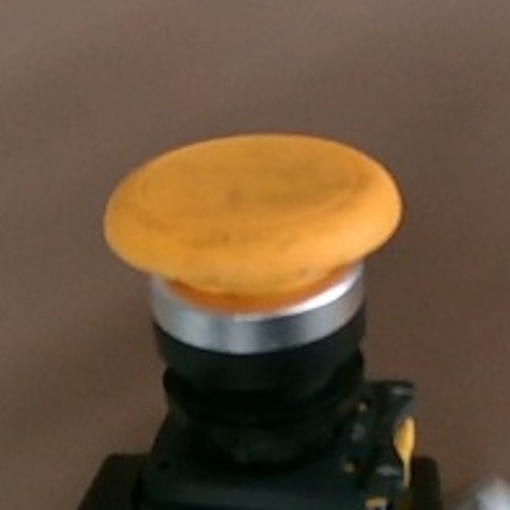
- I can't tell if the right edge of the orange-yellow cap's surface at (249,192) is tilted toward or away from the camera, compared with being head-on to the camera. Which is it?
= Toward
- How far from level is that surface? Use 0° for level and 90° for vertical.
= 80°
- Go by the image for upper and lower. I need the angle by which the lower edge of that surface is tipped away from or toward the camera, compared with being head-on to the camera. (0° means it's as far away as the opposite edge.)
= Toward by 65°
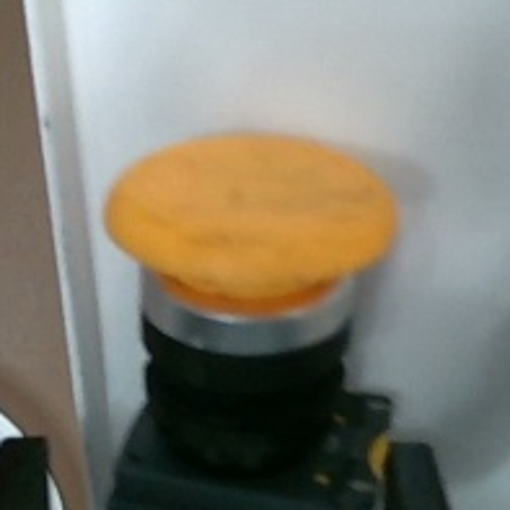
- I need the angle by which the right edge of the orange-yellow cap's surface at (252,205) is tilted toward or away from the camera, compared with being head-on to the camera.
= Toward by 3°
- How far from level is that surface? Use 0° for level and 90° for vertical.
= 58°
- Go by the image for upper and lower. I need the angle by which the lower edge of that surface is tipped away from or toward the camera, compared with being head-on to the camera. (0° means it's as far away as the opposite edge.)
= Toward by 35°
